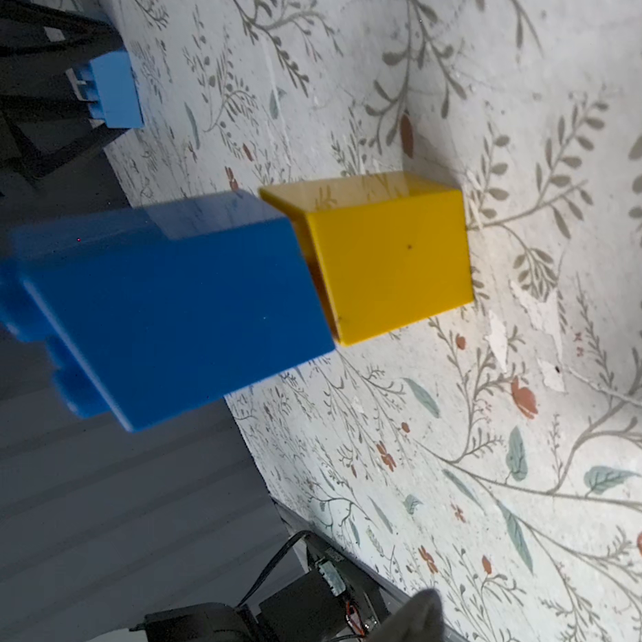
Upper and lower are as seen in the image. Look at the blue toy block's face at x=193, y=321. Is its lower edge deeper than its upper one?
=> Yes
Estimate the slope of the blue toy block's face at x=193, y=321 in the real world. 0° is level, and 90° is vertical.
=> 87 degrees
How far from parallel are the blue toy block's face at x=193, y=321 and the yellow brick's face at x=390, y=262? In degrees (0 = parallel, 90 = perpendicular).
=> 4 degrees
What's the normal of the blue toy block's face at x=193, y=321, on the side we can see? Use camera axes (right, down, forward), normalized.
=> [0.30, 0.27, -0.92]
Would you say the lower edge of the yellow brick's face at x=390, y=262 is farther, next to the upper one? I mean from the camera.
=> Yes
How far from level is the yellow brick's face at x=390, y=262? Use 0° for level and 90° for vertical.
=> 88 degrees
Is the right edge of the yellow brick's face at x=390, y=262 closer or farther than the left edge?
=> Farther
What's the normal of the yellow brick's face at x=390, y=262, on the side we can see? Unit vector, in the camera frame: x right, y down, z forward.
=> [0.32, 0.34, -0.89]
